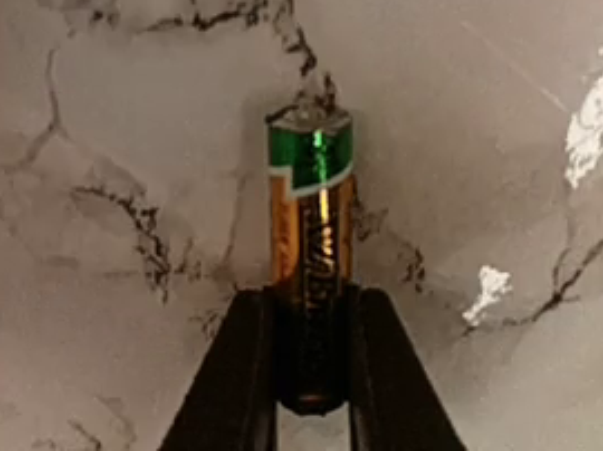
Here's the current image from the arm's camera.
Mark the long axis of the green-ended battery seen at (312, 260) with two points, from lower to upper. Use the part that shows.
(310, 414) and (313, 106)
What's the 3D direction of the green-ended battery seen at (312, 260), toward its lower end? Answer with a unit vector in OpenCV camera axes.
[0.00, 0.89, 0.46]
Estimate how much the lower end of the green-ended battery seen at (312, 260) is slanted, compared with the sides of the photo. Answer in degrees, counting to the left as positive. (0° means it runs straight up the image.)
1
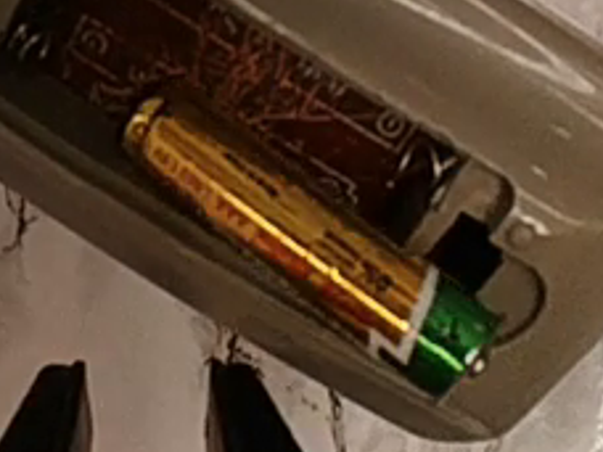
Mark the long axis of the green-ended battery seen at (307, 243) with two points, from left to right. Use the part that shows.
(136, 112) and (481, 370)
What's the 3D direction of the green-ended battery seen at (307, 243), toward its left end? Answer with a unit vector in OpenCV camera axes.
[-0.79, -0.61, -0.04]
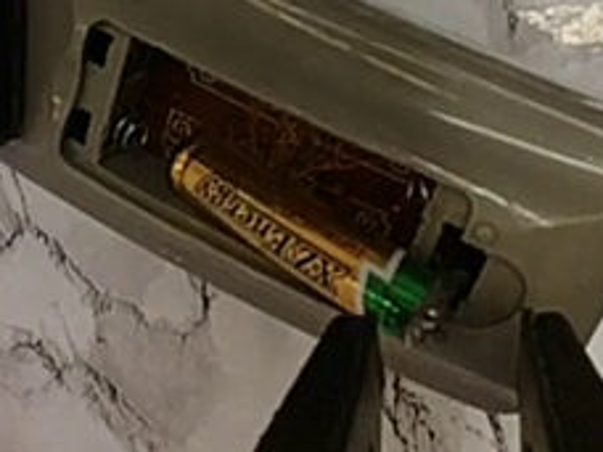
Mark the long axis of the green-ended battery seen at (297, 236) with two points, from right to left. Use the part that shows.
(421, 313) and (177, 154)
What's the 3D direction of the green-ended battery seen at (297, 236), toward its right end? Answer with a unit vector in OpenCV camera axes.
[0.79, 0.52, -0.34]
